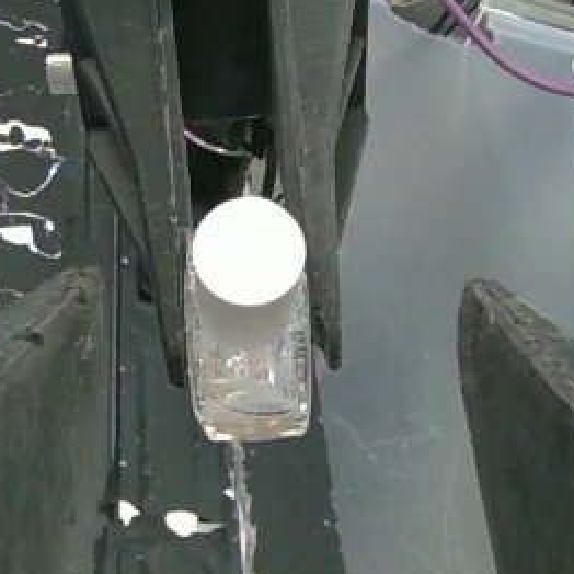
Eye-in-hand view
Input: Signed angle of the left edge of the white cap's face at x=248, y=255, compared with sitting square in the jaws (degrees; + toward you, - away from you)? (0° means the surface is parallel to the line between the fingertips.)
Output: 6
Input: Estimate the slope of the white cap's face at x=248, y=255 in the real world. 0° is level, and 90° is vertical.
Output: 29°
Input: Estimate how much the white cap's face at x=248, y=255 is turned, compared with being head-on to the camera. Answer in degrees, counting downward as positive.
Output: -13
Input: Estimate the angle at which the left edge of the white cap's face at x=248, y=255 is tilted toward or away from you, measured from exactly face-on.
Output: Toward me by 4°
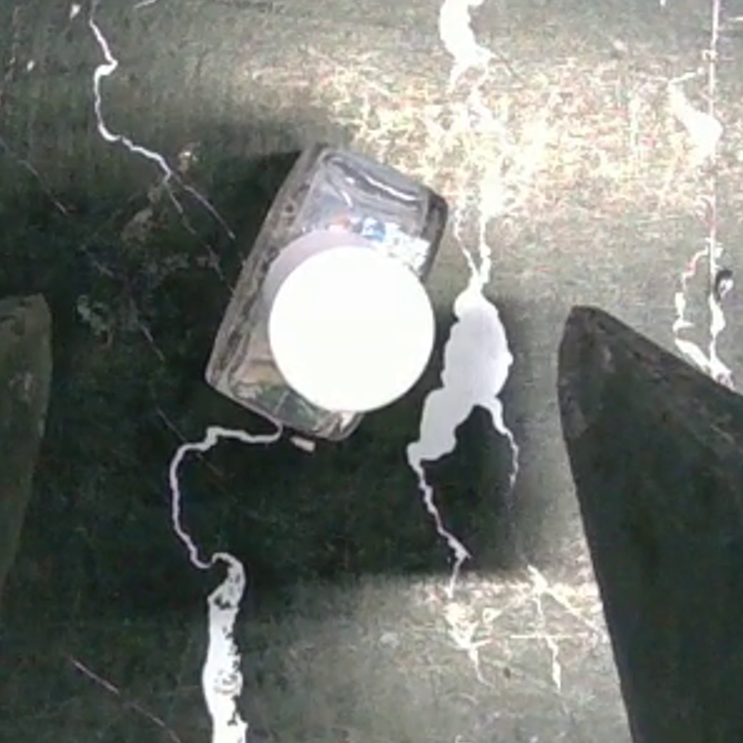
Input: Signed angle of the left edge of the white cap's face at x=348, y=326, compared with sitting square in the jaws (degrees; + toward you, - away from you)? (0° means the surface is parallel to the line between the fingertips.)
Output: 4
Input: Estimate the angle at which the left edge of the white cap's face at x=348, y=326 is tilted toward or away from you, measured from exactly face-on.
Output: Toward me by 6°
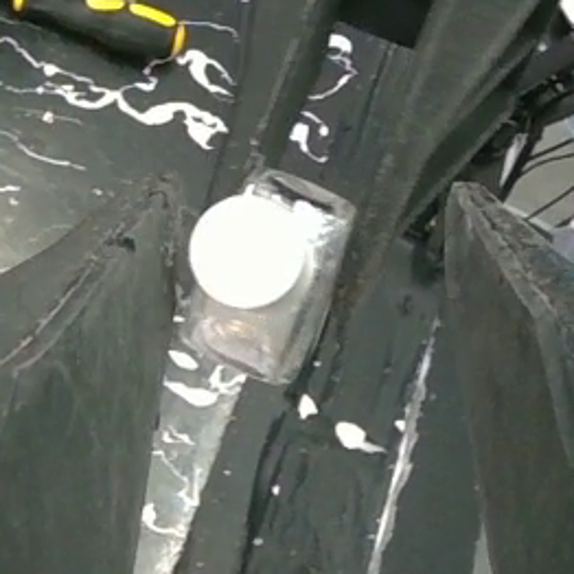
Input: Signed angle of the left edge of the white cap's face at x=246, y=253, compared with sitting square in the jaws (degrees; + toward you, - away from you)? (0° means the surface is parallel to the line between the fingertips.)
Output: -4
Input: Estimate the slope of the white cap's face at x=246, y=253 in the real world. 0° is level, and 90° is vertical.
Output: 30°
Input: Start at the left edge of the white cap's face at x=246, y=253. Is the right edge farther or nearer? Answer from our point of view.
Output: Nearer
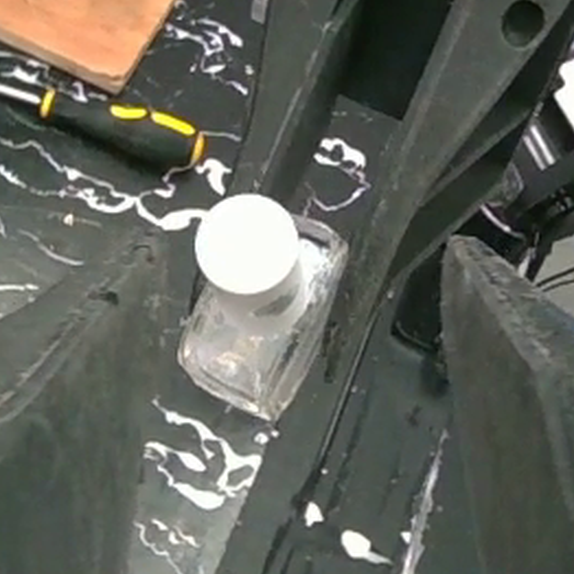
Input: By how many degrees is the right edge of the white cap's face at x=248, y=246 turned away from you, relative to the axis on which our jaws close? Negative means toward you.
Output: -2
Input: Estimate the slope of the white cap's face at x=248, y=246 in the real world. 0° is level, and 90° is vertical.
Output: 24°
